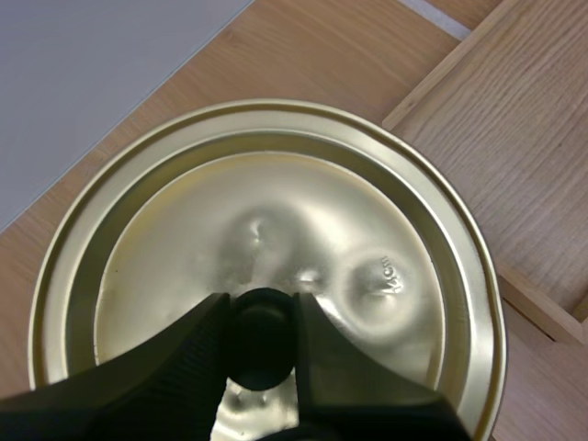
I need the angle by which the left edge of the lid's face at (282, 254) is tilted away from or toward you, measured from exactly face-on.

5° away

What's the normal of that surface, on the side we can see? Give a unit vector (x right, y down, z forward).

(-0.05, -0.10, -0.99)

